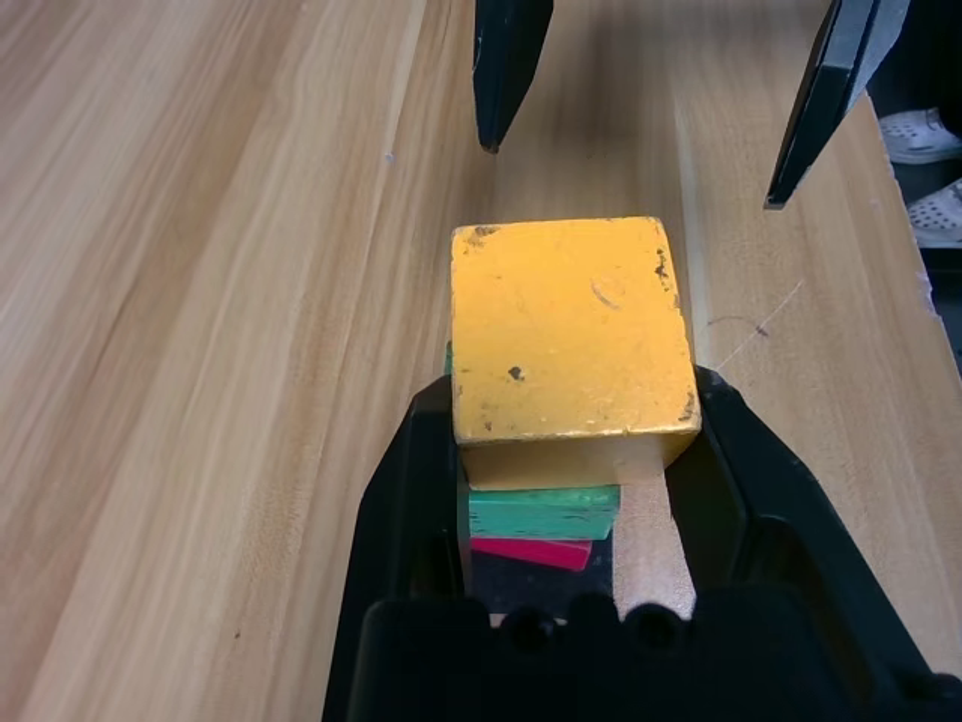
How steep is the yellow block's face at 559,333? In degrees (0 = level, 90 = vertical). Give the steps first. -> Normal (right, down, forward): x=-0.05, y=-0.40, z=-0.92
Up: x=-0.10, y=-0.46, z=-0.88
Result: 5°
